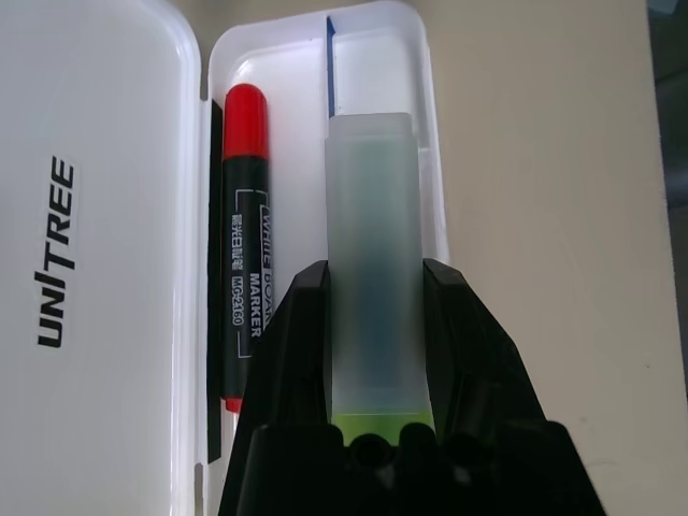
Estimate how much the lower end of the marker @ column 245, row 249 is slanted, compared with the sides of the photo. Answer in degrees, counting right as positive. -2
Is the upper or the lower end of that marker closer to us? Lower.
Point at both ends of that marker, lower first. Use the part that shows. column 240, row 412 and column 251, row 84
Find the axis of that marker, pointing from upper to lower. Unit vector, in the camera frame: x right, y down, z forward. x=0.01, y=0.98, z=-0.21
